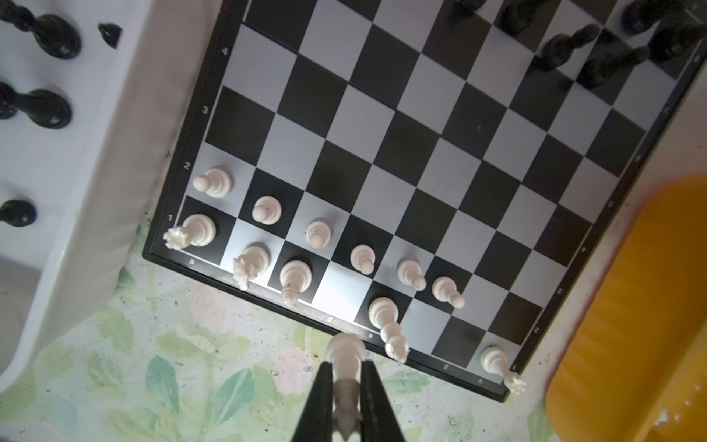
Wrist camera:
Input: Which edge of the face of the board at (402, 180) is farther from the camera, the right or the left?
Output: right
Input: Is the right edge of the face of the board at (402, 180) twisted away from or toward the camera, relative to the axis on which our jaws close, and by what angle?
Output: away by 4 deg
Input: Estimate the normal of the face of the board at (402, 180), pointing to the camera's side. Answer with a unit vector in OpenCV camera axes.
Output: [0.10, 0.15, -0.98]
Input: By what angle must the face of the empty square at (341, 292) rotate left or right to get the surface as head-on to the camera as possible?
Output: turn it left by 4 deg
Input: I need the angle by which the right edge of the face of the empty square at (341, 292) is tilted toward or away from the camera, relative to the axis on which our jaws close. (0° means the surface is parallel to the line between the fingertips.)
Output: away by 4 deg
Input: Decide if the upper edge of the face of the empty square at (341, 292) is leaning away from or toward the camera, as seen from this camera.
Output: toward
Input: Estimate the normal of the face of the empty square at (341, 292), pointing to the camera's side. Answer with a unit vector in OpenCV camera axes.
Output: [0.11, 0.15, -0.98]
